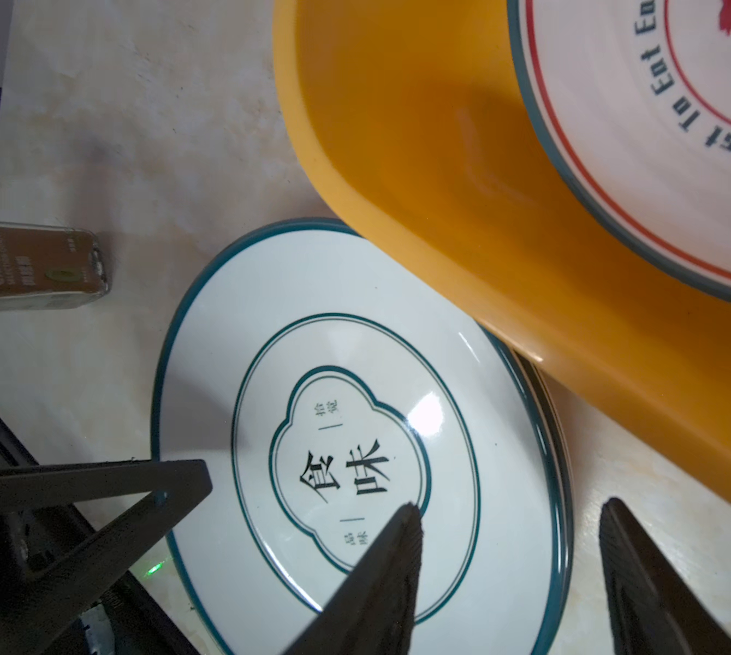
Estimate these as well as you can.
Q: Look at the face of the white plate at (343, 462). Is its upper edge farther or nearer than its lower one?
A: Nearer
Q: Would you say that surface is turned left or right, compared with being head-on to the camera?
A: Left
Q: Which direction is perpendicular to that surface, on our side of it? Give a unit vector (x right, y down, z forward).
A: [-0.64, 0.10, -0.76]
